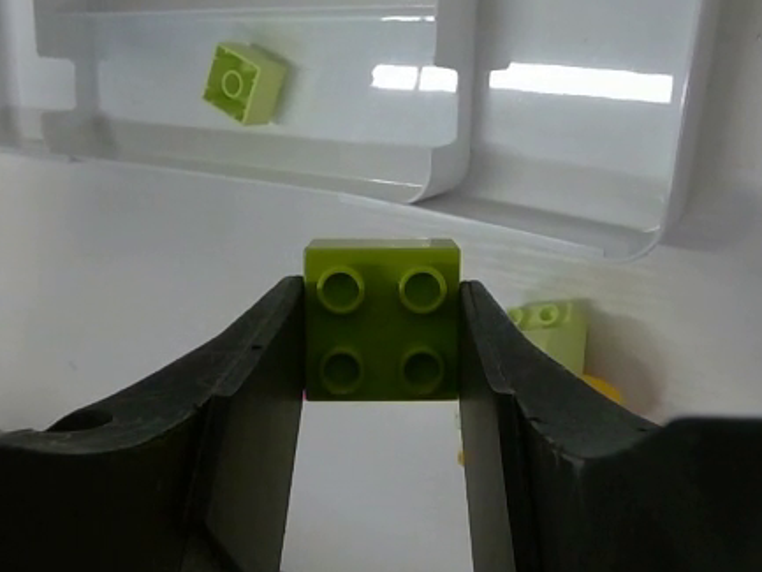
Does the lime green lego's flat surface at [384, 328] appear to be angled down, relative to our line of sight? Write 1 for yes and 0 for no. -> 1
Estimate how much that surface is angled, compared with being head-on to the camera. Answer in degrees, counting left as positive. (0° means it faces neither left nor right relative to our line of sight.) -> 3
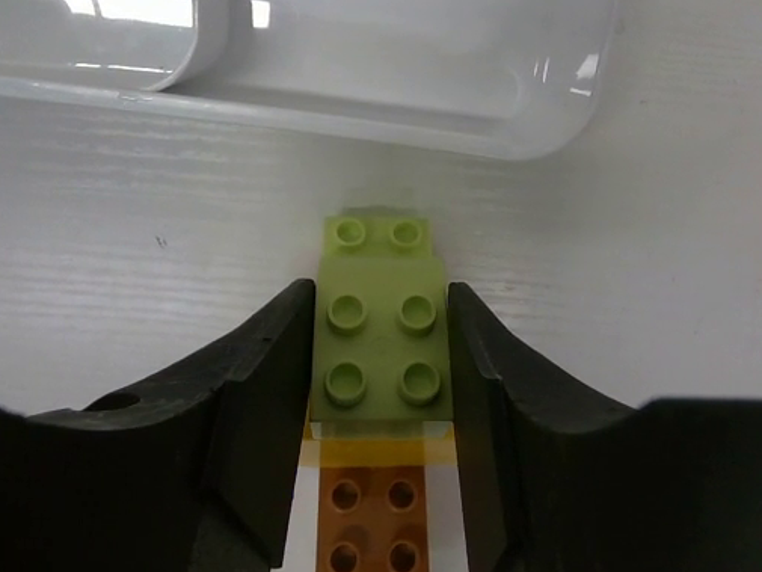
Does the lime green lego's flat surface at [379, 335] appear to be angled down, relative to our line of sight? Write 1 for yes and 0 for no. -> 0
